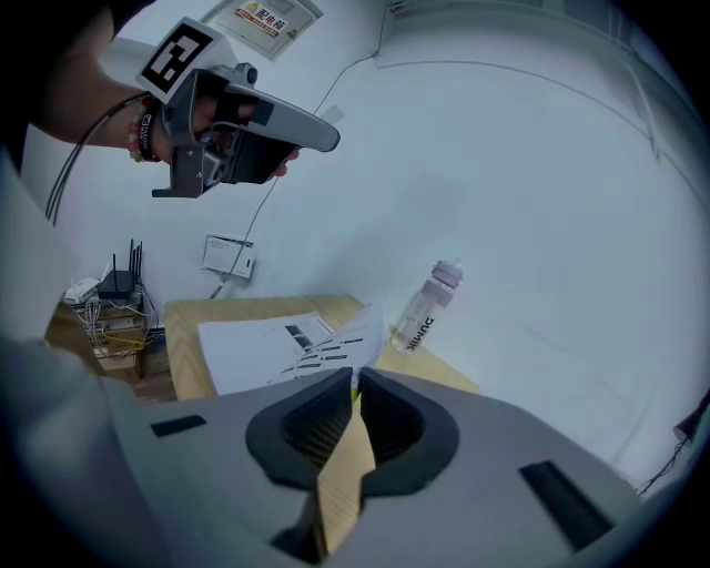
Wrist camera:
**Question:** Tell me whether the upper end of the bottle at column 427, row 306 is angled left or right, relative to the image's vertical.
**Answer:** right

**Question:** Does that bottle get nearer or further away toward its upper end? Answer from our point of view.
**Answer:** nearer

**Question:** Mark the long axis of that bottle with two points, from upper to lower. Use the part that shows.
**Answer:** column 454, row 259 and column 397, row 350

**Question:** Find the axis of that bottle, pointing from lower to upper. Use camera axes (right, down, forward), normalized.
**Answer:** x=0.44, y=-0.87, z=-0.23

